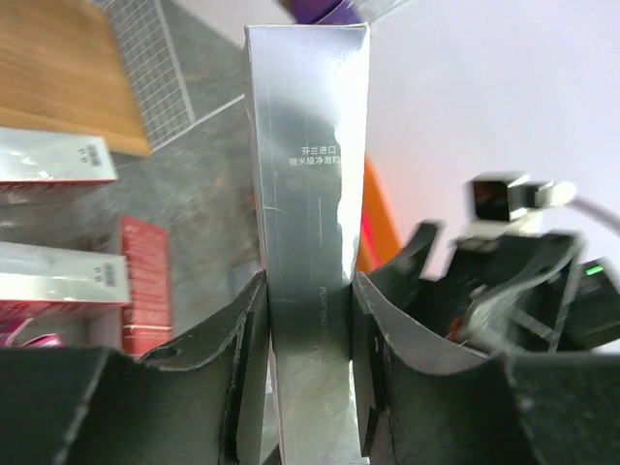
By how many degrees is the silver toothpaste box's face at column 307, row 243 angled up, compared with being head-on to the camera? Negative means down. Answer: -19
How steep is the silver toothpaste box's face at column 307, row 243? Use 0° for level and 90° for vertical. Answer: 74 degrees.
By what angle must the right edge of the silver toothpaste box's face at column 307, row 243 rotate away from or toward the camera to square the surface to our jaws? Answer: Turn it 5 degrees toward the camera.
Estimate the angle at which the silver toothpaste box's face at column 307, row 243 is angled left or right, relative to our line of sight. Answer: 3 degrees right.
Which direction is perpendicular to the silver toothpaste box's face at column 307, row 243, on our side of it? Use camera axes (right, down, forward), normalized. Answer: x=0.06, y=0.29, z=-0.95
